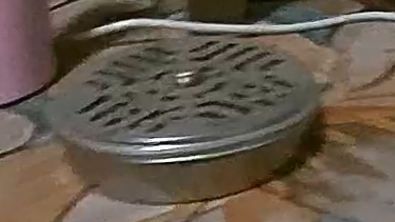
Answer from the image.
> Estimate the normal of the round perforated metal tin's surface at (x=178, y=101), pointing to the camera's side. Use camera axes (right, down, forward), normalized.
(-0.01, -0.87, -0.50)
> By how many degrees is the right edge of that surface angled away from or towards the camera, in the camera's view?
Towards by 4°
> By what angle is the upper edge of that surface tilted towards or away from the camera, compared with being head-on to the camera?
Away by 61°
